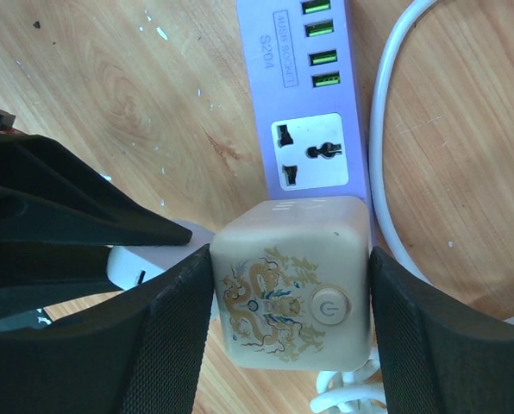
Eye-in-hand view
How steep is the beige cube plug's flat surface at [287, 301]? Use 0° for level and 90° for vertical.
3°

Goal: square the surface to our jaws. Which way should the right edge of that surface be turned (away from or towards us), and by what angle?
Turn it away from us by 10°

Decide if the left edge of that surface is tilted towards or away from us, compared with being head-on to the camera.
Away

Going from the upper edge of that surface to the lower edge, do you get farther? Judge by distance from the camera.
Yes

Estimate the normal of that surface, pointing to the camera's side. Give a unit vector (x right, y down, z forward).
(-0.31, 0.24, -0.92)

